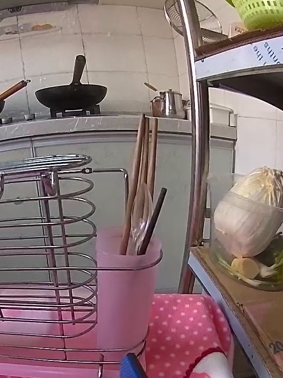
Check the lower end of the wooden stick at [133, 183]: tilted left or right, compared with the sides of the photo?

left

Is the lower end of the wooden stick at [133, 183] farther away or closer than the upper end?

closer

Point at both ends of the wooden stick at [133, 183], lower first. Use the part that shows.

[121, 255] and [143, 113]

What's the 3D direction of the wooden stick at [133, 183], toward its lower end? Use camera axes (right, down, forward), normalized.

[-0.17, 0.97, -0.14]

